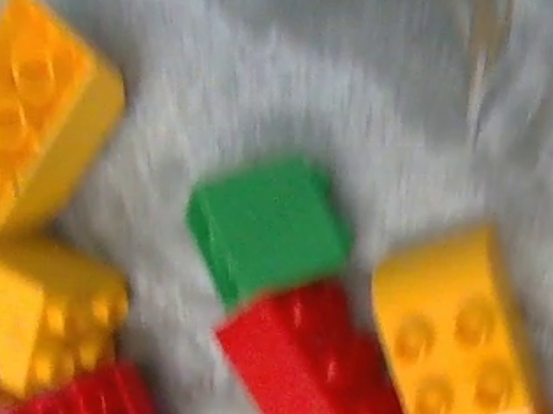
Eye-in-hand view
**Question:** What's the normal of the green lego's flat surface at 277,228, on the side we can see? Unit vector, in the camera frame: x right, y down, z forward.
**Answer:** x=0.22, y=-0.31, z=-0.93

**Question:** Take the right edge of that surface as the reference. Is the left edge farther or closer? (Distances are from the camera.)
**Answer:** Closer

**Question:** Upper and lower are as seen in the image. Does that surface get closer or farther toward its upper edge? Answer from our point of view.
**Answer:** Farther

